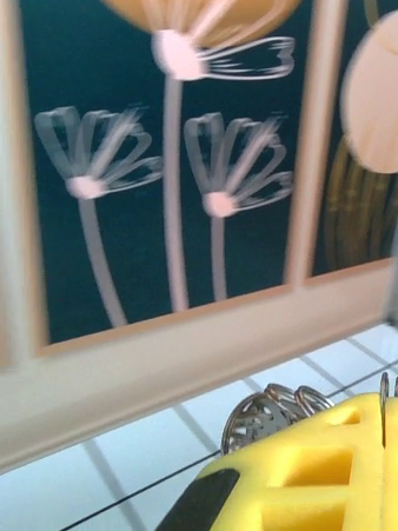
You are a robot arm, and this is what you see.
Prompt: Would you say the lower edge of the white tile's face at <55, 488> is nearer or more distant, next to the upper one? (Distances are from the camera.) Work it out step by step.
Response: Normal (right, down, forward): (0.03, -0.91, -0.41)
Result: Nearer.

